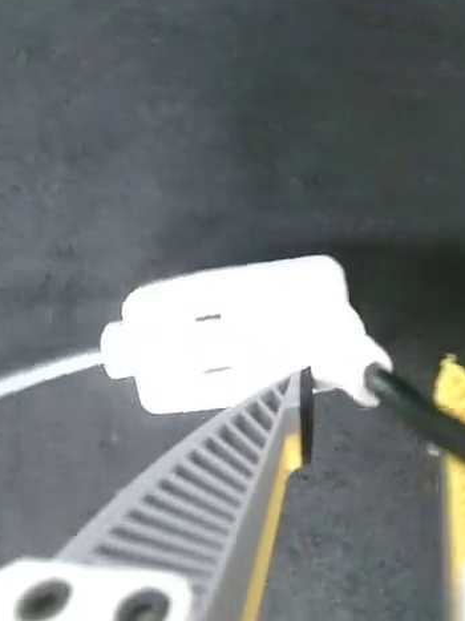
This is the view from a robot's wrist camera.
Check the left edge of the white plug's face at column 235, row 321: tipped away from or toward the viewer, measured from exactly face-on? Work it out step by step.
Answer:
Normal (right, down, forward): x=-0.24, y=-0.13, z=-0.96
Result: Away
